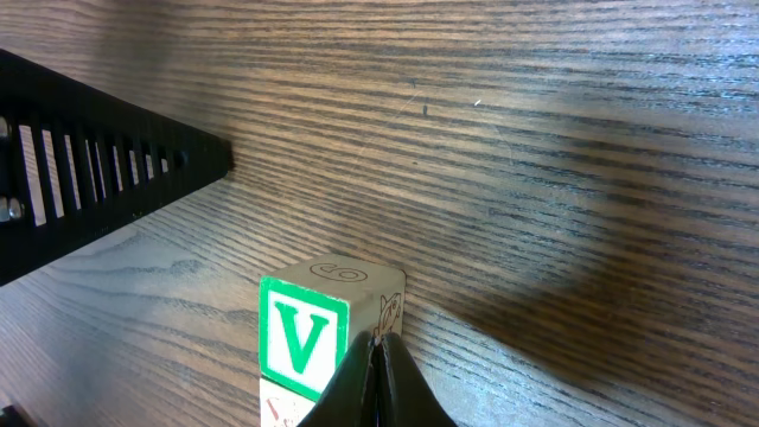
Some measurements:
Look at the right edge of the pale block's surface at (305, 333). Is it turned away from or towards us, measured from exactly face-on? towards
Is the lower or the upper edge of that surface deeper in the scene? lower
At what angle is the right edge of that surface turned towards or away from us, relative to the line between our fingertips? 28° towards
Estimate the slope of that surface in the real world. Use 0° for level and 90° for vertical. 2°
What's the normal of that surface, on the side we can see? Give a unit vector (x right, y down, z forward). (-0.48, 0.10, -0.87)
